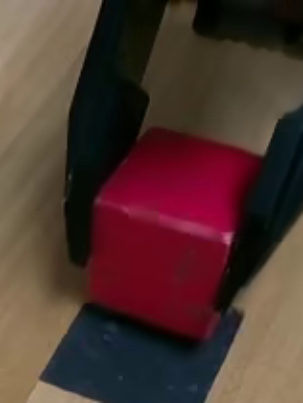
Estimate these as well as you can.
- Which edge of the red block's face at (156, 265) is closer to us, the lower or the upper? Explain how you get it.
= Normal (right, down, forward): (-0.34, 0.52, -0.79)
Result: The upper edge.
